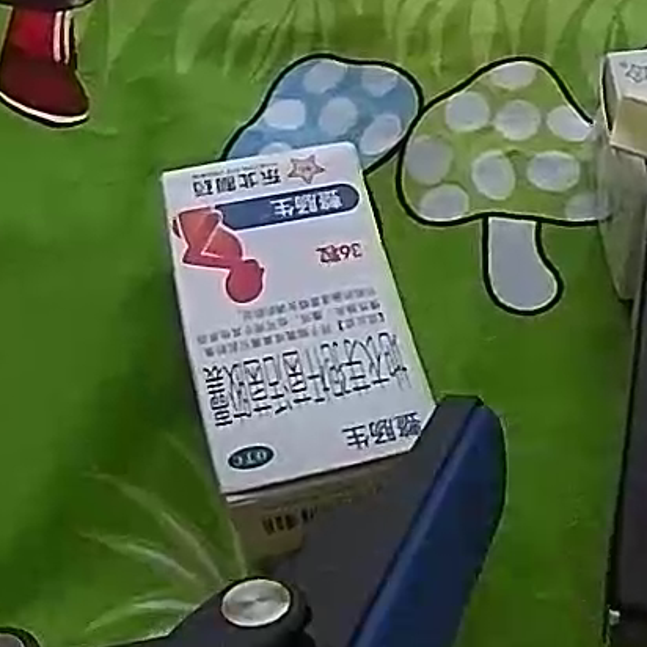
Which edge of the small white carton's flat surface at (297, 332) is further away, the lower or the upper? The upper edge.
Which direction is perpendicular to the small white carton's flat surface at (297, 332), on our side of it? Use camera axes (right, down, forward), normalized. [-0.02, -0.47, -0.88]
